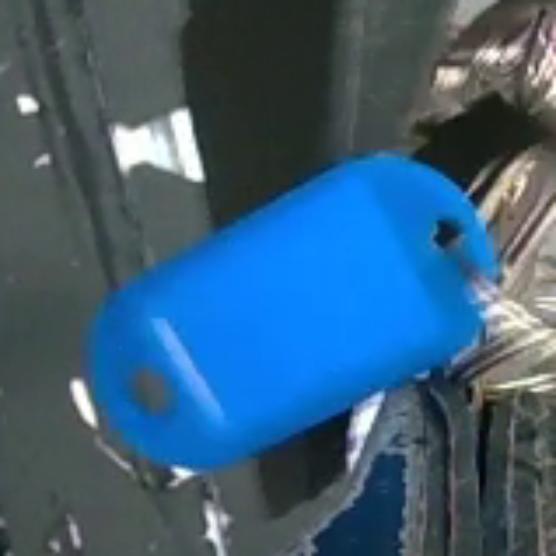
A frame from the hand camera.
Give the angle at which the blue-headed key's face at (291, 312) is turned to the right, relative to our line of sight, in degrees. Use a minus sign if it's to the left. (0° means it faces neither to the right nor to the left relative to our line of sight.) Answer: -18
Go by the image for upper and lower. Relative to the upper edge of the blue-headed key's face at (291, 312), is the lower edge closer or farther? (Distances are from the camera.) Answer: Farther.
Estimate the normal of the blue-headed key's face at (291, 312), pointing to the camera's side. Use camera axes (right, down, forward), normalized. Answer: x=-0.31, y=0.26, z=-0.91
